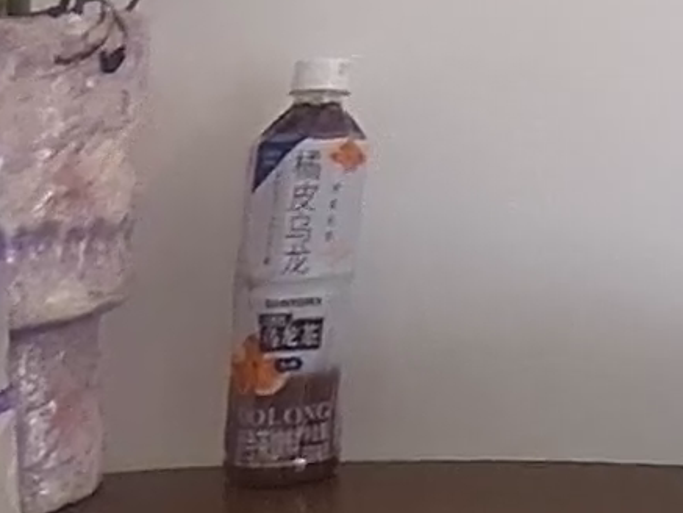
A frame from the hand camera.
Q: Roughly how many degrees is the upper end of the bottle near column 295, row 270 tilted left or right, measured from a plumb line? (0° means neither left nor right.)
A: right by 2°
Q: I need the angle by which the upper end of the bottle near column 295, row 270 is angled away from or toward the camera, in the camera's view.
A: toward by 4°
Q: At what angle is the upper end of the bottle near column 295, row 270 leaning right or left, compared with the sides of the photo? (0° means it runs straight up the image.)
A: right by 7°
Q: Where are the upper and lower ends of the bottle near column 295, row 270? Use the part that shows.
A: column 332, row 58 and column 277, row 484
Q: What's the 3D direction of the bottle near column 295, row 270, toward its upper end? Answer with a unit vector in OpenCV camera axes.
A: x=0.08, y=-1.00, z=-0.05
